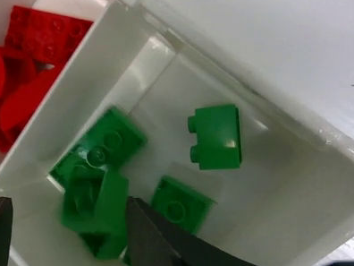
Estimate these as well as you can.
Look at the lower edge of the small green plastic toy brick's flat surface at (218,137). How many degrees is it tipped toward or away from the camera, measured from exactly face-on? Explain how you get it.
Normal (right, down, forward): (-0.20, 0.03, -0.98)
Result: Away from the camera by 3 degrees
